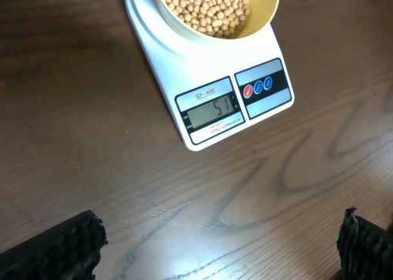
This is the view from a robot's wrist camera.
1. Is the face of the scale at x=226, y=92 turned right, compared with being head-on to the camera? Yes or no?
yes
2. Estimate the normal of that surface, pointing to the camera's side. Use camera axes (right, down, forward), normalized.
[0.32, 0.05, -0.95]
